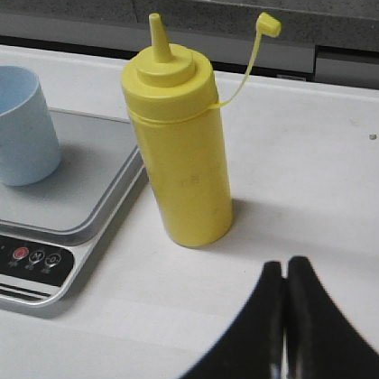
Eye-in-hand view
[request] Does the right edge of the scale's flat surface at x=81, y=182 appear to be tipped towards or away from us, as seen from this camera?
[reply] Towards
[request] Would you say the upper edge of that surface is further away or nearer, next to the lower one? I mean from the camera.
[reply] Further away
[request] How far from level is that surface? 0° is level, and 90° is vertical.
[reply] 1°
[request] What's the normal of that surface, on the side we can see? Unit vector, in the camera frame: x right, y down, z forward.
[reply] [-0.13, -0.66, -0.74]
